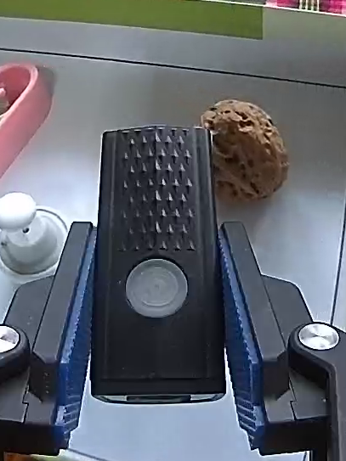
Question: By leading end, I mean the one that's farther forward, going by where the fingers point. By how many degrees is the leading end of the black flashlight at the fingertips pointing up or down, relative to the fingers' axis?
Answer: up by 38 deg

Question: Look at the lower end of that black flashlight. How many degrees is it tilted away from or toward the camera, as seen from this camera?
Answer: toward by 21 deg

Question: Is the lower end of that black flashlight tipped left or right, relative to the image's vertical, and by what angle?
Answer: 0 deg

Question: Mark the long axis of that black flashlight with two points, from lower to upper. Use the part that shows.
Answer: (158,402) and (160,125)

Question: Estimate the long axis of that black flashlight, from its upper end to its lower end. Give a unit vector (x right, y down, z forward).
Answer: x=0.01, y=0.92, z=-0.40

